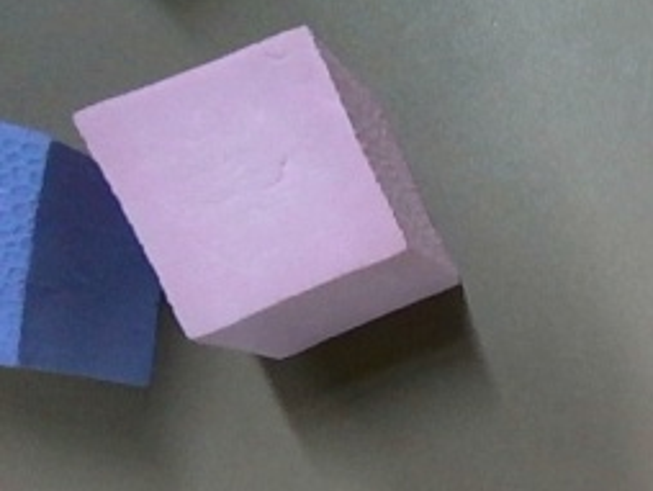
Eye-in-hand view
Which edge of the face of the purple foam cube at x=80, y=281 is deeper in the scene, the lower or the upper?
Lower.
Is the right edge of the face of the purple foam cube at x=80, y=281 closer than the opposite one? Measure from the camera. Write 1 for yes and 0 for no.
0
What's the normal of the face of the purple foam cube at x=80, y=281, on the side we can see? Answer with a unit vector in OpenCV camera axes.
x=0.91, y=0.18, z=-0.37
